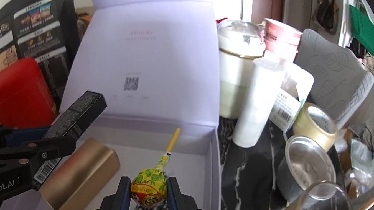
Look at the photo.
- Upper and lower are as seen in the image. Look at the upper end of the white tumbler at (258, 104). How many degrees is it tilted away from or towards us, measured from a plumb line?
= 0 degrees.
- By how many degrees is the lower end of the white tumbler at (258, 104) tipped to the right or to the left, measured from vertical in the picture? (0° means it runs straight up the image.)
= Left by 19 degrees.
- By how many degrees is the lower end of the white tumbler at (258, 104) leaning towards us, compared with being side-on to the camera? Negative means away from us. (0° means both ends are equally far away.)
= -32
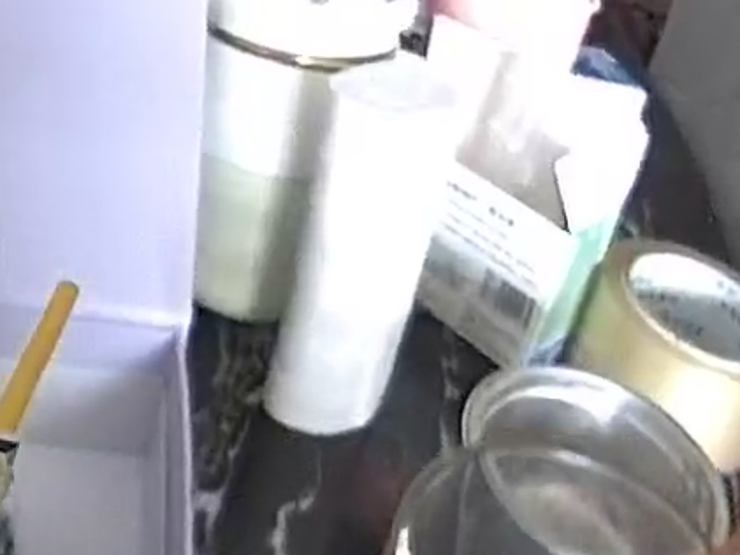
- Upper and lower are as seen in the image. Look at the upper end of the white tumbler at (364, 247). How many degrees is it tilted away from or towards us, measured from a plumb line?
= Away by 1 degree.
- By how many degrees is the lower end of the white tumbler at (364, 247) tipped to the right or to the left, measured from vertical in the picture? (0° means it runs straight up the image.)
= Left by 15 degrees.
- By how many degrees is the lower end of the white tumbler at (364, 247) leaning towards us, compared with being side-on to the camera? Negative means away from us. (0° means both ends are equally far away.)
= -30
